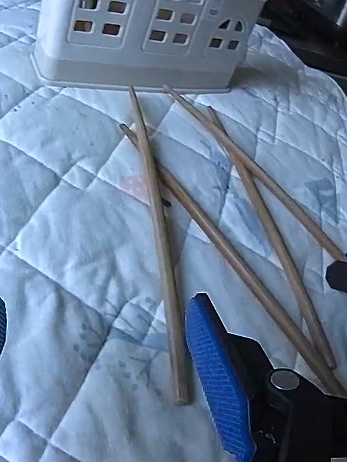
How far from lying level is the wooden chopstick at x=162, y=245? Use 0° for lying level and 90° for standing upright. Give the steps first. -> Ends: lower x=185, y=404; upper x=132, y=86
Axis, upper to lower (right, down, forward): x=0.16, y=0.78, z=-0.61
Up: x=0.34, y=-0.63, z=-0.70
Result: 1°.
